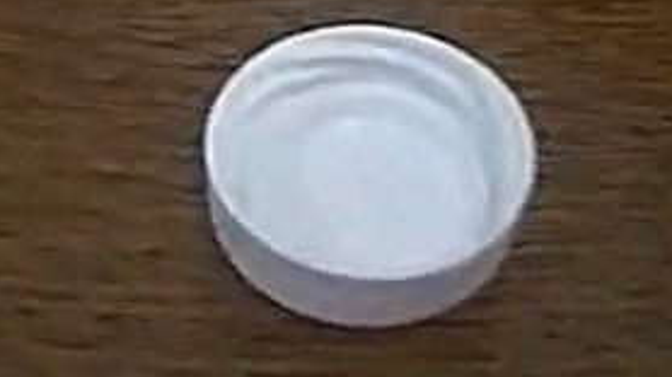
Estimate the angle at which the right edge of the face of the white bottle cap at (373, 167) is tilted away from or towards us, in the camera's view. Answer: 4 degrees away from us.
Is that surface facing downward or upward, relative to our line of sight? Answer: Upward.
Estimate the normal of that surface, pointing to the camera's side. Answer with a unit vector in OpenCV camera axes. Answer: x=0.04, y=-0.56, z=-0.83
